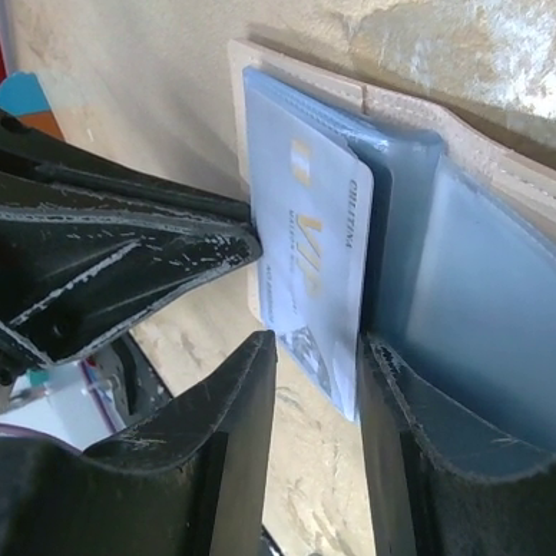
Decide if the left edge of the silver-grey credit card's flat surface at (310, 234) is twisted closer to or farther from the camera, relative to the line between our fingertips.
Farther from the camera.

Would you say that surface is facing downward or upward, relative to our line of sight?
Downward.

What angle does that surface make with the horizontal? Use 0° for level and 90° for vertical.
6°.

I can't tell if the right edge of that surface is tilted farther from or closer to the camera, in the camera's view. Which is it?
Closer to the camera.

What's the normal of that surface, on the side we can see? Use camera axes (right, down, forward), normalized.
x=-0.86, y=0.33, z=-0.38

